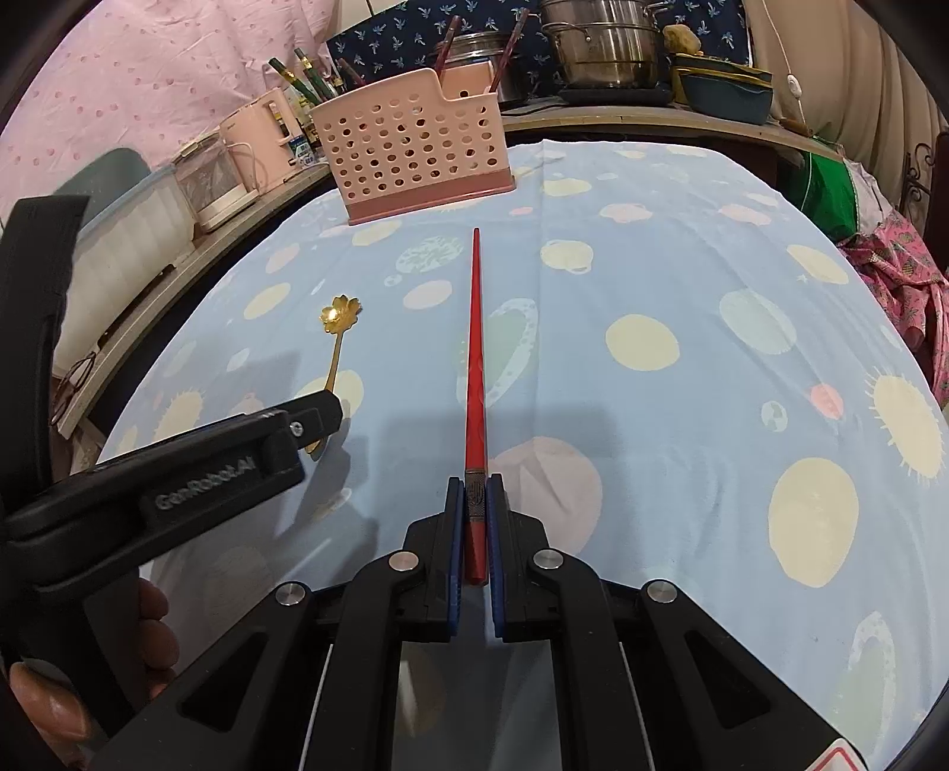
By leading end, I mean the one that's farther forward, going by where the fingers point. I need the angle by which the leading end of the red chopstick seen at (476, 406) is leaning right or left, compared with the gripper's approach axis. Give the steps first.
Ends: upper (476, 228); lower (476, 585)
Axis, lower to upper (right, down, forward): (0.00, -0.73, 0.68)
Fingers: (0.00, -0.22, 0.98)
Result: 0 deg
